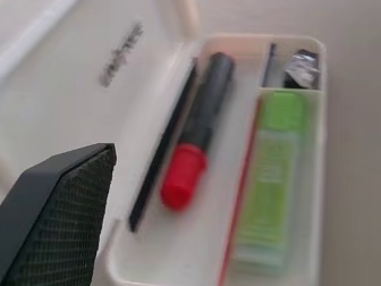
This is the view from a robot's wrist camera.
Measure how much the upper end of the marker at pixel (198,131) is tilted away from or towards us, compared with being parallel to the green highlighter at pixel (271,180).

0°

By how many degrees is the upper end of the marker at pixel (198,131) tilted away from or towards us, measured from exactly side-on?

47° away

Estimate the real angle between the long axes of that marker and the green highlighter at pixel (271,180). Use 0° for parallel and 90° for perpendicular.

1°

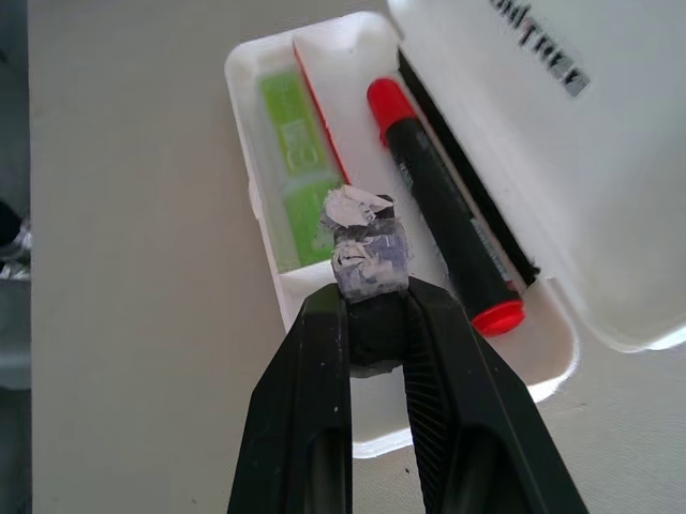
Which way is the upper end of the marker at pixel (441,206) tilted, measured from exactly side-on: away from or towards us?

away

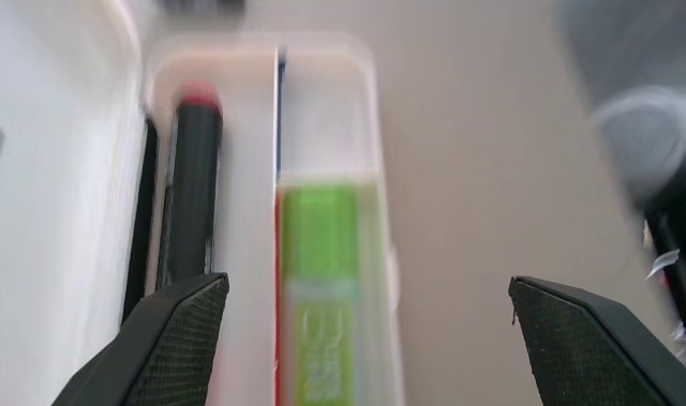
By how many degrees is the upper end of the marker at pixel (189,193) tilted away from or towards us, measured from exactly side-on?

26° away

